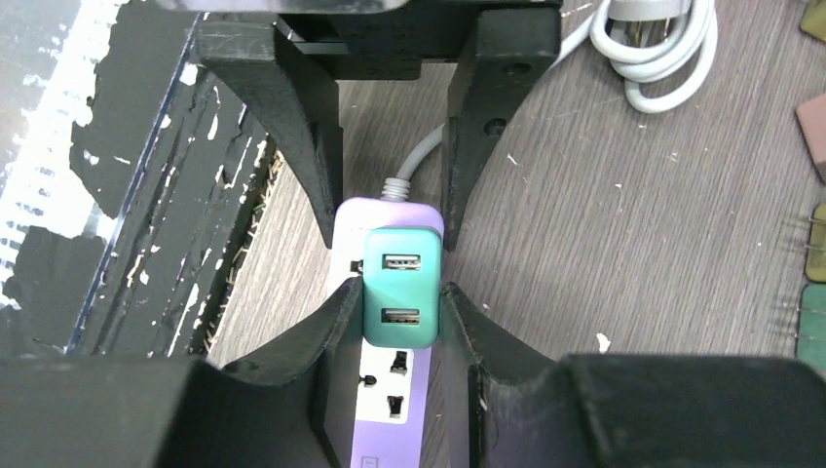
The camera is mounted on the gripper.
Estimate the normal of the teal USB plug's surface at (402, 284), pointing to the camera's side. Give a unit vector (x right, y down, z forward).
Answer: x=0.00, y=-0.02, z=-1.00
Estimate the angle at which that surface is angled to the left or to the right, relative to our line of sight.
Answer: left by 2°
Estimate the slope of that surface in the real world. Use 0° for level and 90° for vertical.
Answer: 3°
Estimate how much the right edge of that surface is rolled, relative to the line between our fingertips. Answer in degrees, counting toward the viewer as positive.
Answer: 1
